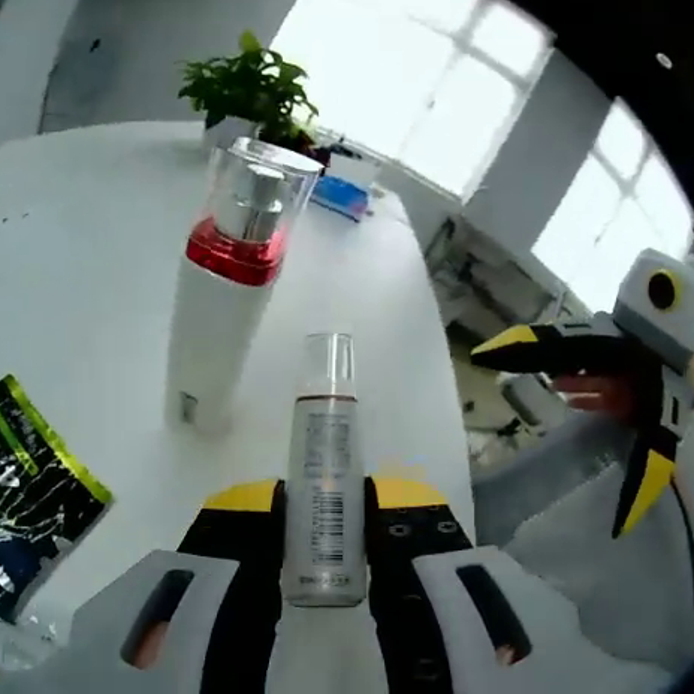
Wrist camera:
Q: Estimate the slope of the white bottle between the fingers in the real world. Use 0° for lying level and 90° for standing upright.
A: 11 degrees
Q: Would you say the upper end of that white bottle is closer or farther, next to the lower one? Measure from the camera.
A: farther
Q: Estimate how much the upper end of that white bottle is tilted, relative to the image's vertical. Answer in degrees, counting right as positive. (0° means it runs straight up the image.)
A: 1
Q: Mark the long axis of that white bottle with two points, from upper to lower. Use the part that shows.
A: (328, 334) and (321, 607)
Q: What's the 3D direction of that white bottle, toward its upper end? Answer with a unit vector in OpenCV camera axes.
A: [-0.03, -0.79, 0.61]
